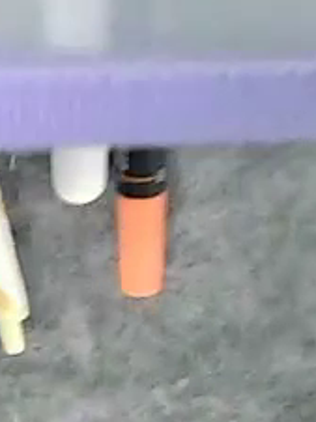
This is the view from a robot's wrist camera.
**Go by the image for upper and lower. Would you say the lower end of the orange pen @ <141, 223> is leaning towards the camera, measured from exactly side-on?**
no

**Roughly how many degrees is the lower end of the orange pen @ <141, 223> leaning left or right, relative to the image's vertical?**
1° left

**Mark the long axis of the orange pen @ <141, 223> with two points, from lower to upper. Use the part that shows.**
<140, 297> and <142, 148>

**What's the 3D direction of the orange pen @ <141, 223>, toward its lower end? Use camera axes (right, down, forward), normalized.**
(-0.01, 0.89, 0.46)

